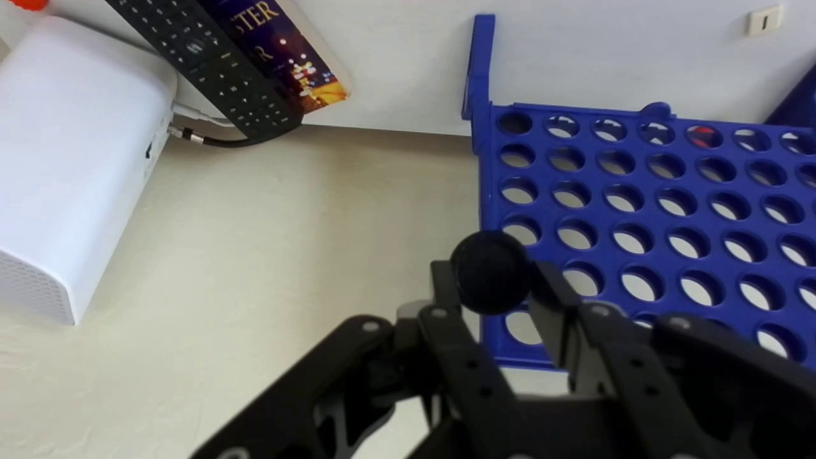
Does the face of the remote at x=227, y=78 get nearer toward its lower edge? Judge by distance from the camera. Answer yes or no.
no
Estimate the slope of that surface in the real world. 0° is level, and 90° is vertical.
4 deg
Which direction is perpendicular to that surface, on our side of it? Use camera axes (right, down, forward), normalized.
(-0.02, 0.81, -0.58)
